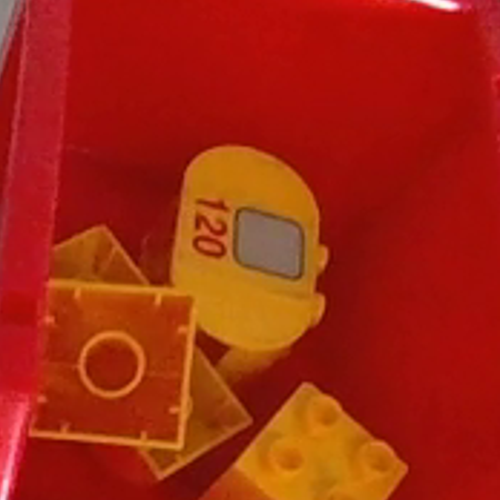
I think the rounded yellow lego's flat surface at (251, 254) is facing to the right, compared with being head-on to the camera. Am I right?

Yes.

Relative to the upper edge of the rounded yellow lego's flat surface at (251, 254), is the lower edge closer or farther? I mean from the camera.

Closer.

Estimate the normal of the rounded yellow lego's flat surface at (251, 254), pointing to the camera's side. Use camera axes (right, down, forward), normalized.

(0.41, -0.56, -0.71)

